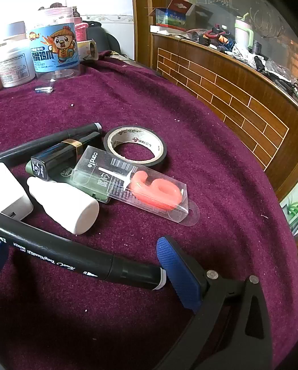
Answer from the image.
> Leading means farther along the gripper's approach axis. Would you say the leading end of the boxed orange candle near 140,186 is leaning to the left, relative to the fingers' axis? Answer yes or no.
Yes.
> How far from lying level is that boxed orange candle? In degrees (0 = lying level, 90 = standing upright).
9 degrees.
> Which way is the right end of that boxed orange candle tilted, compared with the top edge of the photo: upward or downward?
Downward.
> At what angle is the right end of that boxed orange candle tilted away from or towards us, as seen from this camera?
Away from us by 7 degrees.
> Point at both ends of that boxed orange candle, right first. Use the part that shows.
201,214 and 77,159
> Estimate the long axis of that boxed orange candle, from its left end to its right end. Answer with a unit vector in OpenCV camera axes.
[0.91, 0.39, 0.15]
